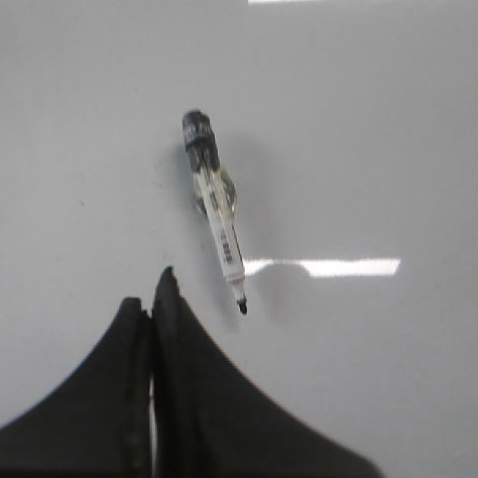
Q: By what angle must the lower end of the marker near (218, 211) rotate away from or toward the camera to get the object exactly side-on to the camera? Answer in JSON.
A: {"turn": "away", "degrees": 5}
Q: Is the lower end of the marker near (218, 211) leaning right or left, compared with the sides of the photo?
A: Right.
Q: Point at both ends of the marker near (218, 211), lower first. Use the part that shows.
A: (246, 313) and (191, 111)
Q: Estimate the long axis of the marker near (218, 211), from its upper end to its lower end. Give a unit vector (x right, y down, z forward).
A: x=0.26, y=0.97, z=-0.02
